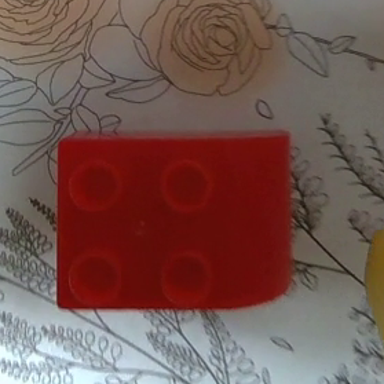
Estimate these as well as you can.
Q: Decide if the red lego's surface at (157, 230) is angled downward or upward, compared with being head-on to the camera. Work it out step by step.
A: Normal (right, down, forward): [0.15, 0.09, -0.98]
Result: down
